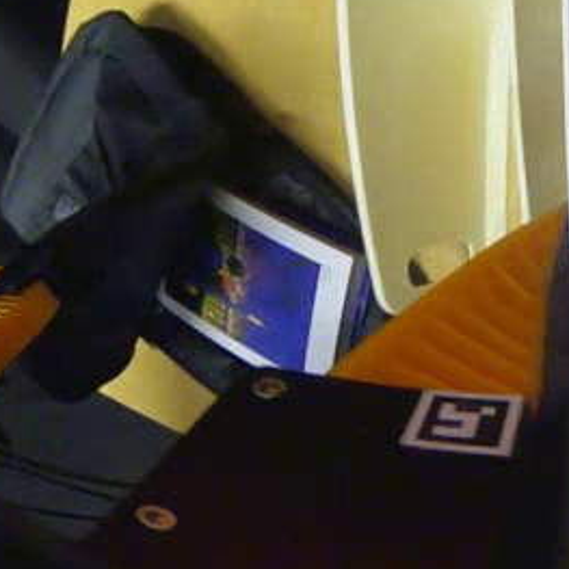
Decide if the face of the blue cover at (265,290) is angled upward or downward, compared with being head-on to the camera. Down.
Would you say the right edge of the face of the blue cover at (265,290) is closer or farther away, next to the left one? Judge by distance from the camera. Closer.
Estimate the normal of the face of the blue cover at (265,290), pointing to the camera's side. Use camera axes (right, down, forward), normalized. (-0.63, 0.25, -0.74)
